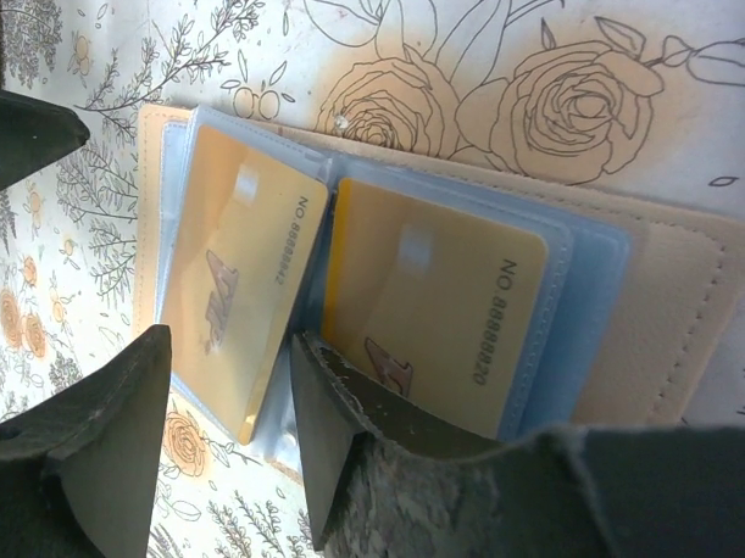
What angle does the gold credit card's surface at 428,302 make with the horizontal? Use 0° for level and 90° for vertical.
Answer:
3°.
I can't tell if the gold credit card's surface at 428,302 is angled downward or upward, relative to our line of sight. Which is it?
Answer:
Downward.
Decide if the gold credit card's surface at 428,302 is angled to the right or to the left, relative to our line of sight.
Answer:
To the left.
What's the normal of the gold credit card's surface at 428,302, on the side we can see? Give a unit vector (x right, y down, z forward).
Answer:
x=-0.60, y=0.15, z=-0.79
